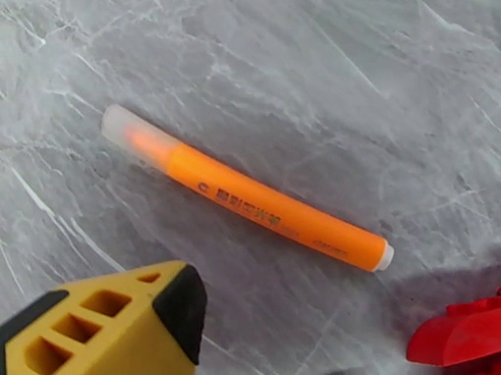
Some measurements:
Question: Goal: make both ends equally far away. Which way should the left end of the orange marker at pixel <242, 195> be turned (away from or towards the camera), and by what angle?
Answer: Turn it towards the camera by 3°

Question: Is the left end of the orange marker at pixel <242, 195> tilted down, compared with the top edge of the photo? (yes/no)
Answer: No

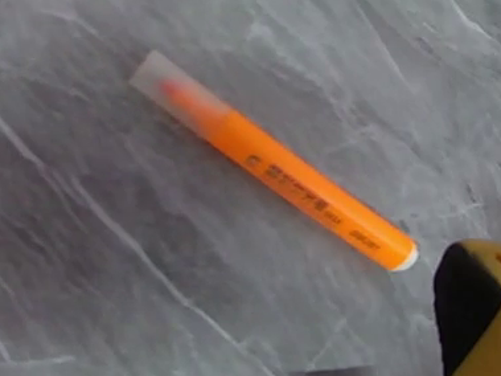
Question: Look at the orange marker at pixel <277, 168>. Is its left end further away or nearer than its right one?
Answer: Nearer

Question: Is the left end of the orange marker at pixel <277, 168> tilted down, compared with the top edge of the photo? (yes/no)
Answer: No

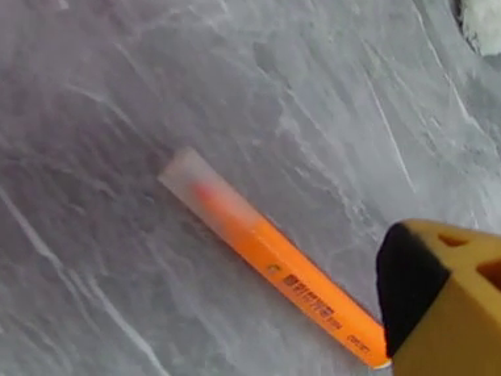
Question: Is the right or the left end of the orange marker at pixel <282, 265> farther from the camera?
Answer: Right

